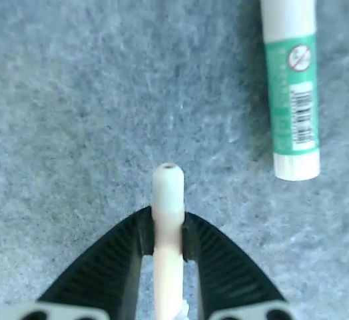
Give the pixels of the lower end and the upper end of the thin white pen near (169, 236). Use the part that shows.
(169, 319) and (168, 162)

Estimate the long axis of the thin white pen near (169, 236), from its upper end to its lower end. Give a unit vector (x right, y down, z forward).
x=0.00, y=0.95, z=0.32

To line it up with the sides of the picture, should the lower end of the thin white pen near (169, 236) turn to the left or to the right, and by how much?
Turn it to the left by 1 degree

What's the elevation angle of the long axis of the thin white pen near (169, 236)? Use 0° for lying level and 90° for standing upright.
2 degrees

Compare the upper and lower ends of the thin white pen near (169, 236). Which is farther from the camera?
The lower end

